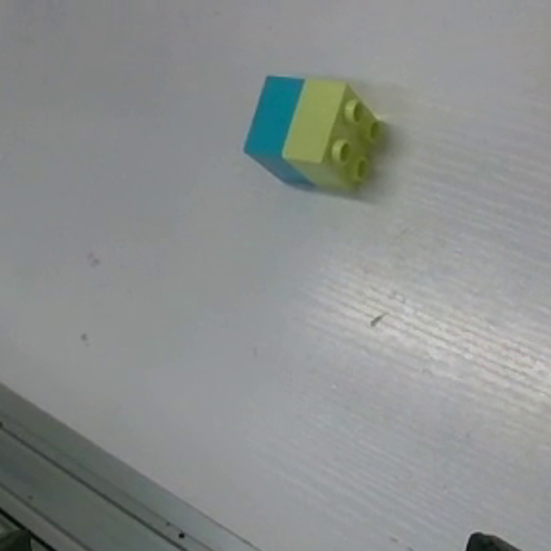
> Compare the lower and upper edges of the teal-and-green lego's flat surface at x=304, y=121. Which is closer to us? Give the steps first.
Normal (right, down, forward): x=-0.49, y=-0.27, z=-0.83
Result: The lower edge
